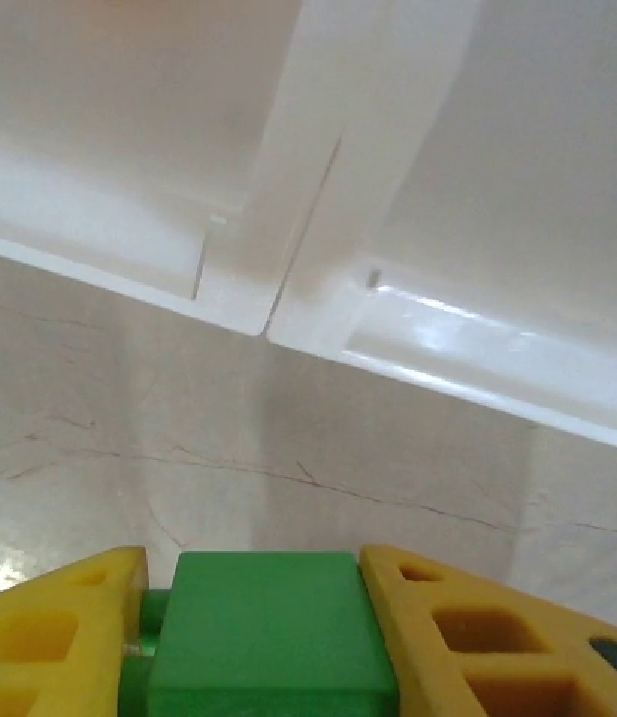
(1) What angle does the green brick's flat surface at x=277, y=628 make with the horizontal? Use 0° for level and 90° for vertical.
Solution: 83°
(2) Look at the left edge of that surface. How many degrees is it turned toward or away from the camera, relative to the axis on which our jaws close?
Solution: 2° toward
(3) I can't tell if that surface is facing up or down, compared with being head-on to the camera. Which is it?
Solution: Up
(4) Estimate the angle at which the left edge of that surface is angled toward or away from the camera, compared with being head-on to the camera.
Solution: 4° toward
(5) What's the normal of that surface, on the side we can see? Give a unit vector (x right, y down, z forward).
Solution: (0.05, -0.97, -0.23)
